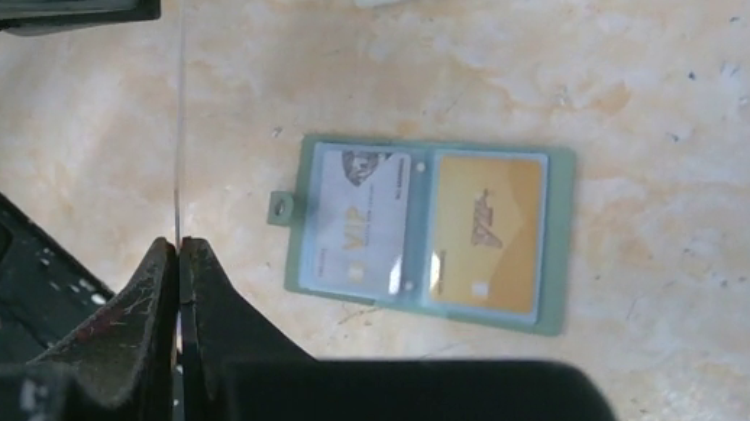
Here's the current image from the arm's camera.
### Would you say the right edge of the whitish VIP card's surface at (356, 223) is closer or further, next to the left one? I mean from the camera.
Closer.

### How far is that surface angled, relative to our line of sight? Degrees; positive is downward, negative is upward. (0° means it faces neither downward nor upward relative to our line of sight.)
-5

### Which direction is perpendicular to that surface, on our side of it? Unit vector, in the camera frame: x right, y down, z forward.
(-0.18, -0.10, -0.98)

